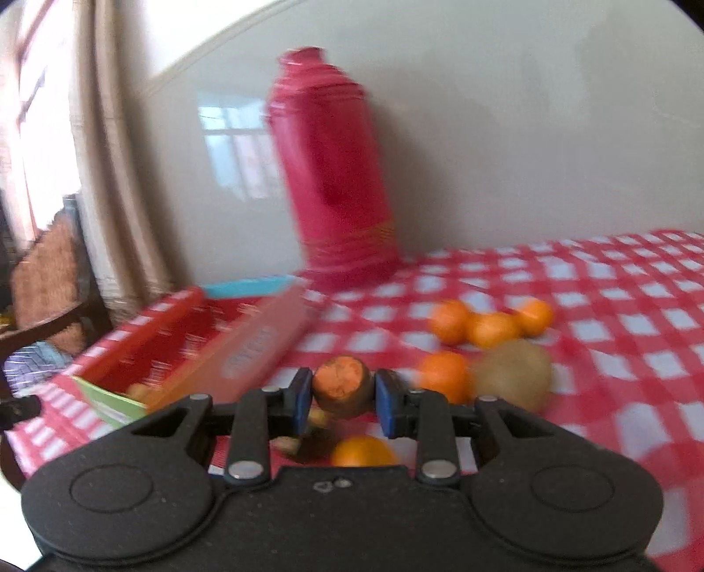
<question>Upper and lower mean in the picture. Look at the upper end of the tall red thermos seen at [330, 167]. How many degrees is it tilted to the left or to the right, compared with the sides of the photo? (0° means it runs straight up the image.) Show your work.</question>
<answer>Ends: upper [302, 47]; lower [357, 290]
Result: 13° to the left</answer>
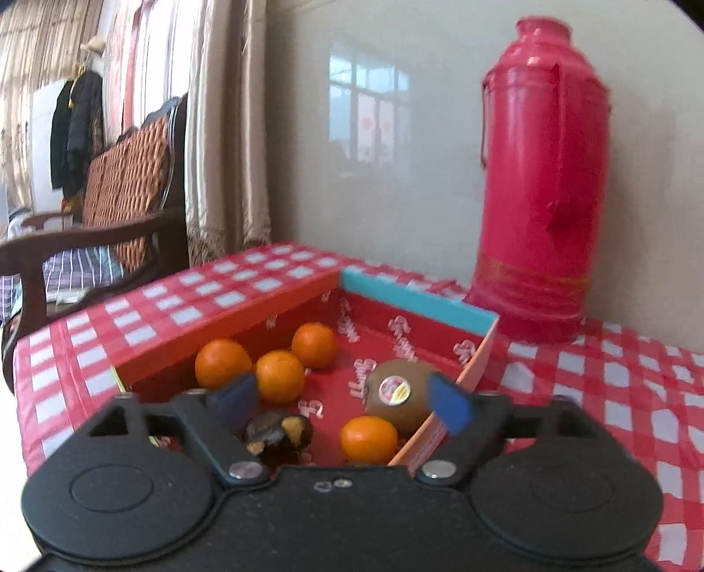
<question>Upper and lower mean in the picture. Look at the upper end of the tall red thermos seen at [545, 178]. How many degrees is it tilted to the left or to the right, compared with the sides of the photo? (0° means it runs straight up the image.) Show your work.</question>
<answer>Ends: upper [530, 15]; lower [525, 342]
Result: 1° to the right</answer>
